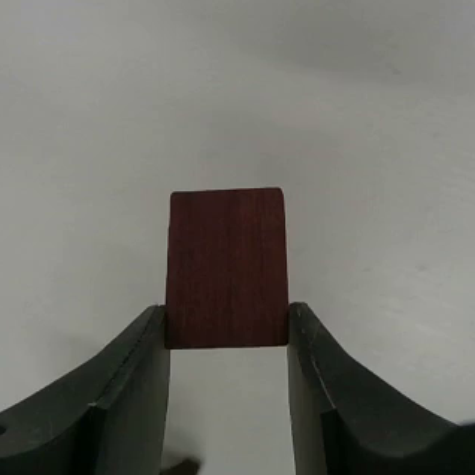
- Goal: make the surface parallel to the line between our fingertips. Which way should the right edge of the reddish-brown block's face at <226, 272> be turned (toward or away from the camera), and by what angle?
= turn it away from the camera by 5°
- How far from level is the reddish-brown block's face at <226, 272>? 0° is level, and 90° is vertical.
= 44°
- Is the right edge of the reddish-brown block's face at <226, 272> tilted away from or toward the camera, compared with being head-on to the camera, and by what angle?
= toward by 8°
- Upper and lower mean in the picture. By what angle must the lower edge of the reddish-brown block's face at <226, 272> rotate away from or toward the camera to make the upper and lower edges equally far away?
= turn it away from the camera by 18°
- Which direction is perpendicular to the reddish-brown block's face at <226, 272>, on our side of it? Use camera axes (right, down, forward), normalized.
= x=-0.11, y=-0.37, z=-0.92
